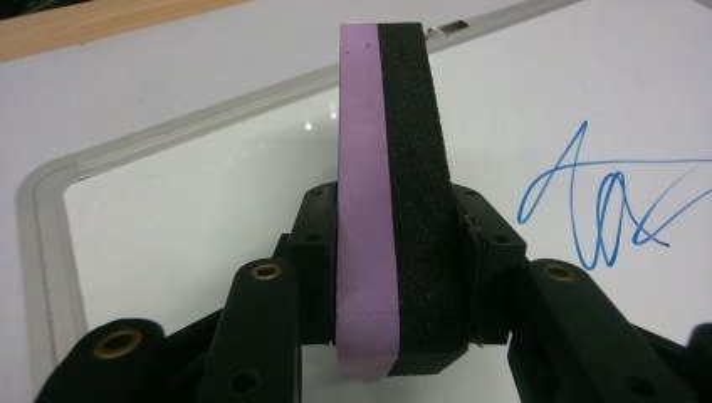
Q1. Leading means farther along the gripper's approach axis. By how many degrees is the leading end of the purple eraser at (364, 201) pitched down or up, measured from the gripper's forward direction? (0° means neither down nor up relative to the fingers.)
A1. Up by 49 degrees

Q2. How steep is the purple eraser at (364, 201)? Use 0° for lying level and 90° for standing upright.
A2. 9 degrees

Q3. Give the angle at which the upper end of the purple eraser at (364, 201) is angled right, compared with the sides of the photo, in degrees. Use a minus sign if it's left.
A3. -1

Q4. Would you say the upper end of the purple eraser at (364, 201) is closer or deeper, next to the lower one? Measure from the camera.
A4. Deeper

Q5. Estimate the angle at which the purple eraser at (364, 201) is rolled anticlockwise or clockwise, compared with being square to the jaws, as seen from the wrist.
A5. Anticlockwise by 1 degree

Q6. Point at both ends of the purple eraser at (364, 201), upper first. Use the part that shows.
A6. (361, 24) and (368, 377)

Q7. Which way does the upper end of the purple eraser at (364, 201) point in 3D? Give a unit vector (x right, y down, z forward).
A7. x=-0.01, y=-0.92, z=0.40

